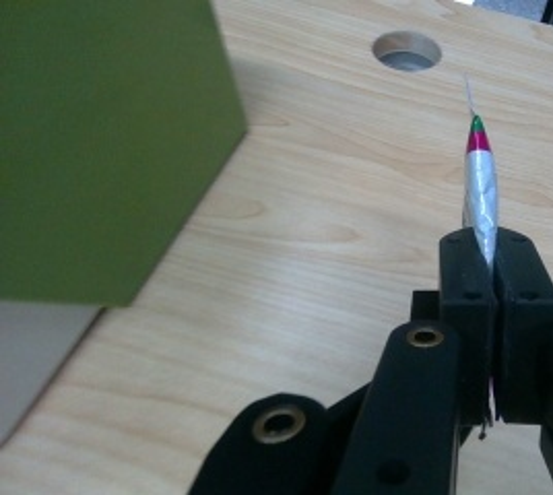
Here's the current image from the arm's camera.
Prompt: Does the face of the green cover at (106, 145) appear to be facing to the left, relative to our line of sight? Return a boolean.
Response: false

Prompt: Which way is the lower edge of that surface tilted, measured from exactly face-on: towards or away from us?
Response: away from us

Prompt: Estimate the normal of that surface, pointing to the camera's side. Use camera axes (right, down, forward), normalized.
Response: [0.91, 0.23, -0.36]

